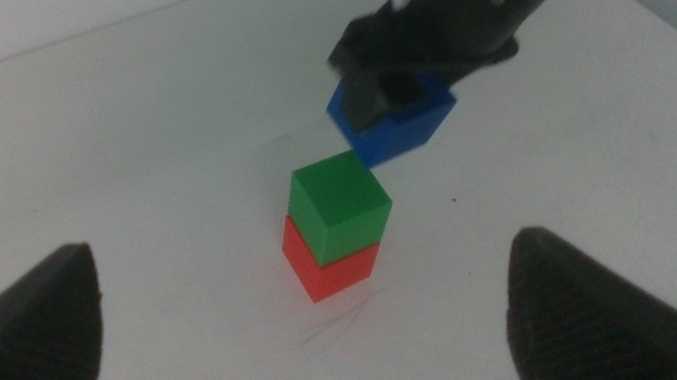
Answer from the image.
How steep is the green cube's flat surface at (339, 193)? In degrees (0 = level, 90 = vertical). 1 degree
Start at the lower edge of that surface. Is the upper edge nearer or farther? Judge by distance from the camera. farther
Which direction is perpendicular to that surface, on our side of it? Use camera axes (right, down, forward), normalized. [0.08, -0.60, -0.80]
